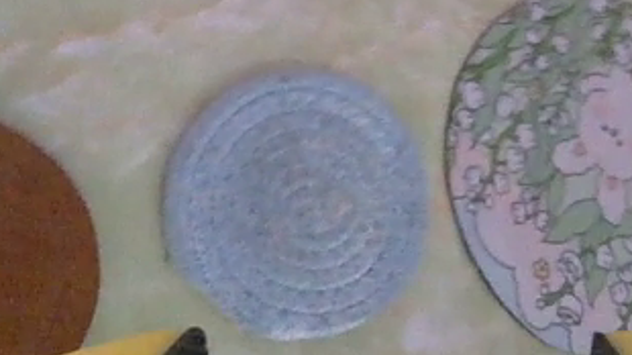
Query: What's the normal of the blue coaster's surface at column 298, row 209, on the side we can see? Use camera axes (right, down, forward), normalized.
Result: x=0.37, y=-0.07, z=-0.93
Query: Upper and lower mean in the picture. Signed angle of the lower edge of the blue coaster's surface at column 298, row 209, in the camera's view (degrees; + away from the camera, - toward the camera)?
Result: -2
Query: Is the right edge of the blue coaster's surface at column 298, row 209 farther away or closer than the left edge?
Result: Farther away
